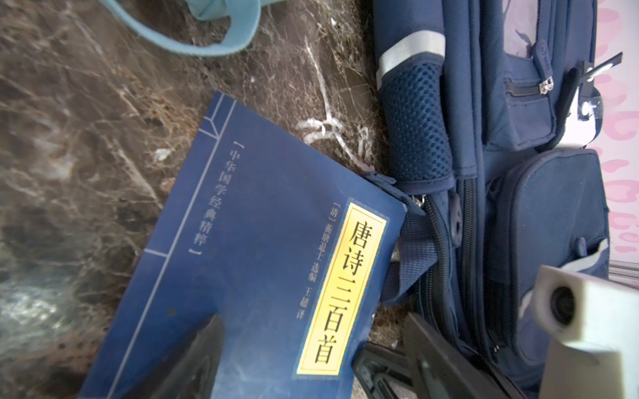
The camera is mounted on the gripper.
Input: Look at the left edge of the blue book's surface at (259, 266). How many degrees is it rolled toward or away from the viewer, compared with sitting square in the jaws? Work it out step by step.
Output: Normal (right, down, forward): (0.51, 0.01, -0.86)
Line between the fingertips: (1.00, 0.00, 0.05)
Result: 28 degrees toward the viewer
